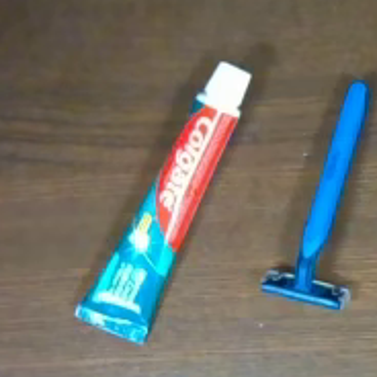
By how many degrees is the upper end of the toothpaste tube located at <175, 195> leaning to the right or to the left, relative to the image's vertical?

right by 26°

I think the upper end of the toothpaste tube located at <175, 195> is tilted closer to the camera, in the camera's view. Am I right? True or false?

true

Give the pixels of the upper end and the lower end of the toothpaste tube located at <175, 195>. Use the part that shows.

<238, 68> and <107, 334>

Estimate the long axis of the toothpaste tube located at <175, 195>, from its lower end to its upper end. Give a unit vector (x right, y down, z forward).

[0.40, -0.90, -0.15]

